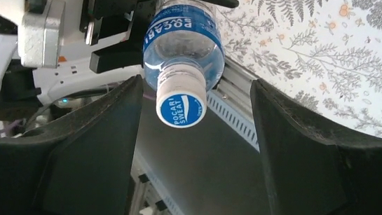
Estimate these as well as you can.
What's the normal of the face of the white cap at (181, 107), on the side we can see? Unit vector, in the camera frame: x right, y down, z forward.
[-0.01, 0.62, -0.79]
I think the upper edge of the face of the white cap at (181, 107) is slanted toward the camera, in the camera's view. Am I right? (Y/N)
Y
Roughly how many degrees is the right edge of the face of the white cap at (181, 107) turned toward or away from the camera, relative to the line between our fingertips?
Away from the camera by 1°
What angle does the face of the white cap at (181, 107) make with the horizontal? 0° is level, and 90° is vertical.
54°
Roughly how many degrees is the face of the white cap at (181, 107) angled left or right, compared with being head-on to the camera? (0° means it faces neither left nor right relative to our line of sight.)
Left by 3°
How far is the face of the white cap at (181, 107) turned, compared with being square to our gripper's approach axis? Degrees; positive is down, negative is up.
-24
